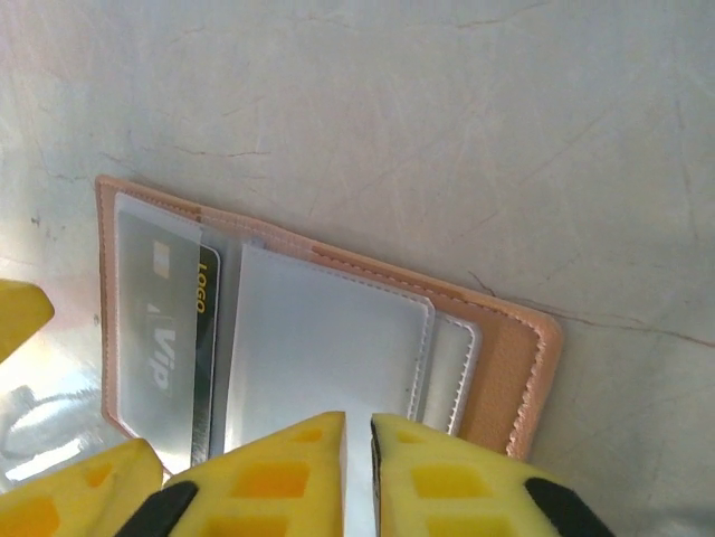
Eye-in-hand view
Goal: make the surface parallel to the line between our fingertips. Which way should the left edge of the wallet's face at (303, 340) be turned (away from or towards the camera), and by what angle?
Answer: turn it 32° towards the camera
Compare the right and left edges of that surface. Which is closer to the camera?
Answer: right
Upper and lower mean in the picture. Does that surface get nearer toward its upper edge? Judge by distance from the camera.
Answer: yes
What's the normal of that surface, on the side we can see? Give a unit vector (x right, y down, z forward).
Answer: x=-0.53, y=0.13, z=-0.84
